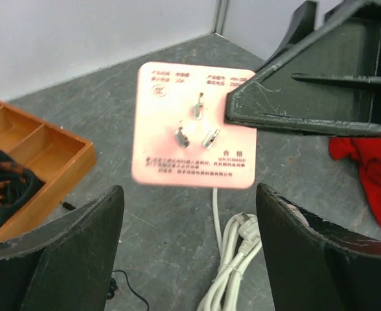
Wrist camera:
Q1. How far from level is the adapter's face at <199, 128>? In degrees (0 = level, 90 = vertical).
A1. 34°

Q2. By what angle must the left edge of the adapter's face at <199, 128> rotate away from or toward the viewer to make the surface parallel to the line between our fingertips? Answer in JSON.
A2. {"turn": "away", "degrees": 3}

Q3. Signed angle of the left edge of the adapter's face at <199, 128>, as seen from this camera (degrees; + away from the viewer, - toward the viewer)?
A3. -5

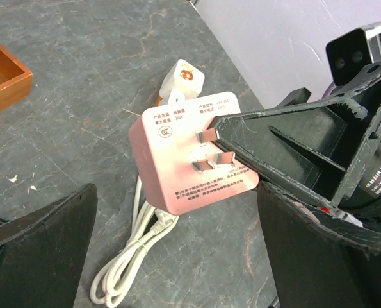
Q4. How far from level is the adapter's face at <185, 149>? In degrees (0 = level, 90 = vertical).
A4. 26°

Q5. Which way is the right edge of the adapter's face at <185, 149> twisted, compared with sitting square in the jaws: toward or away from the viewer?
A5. Away

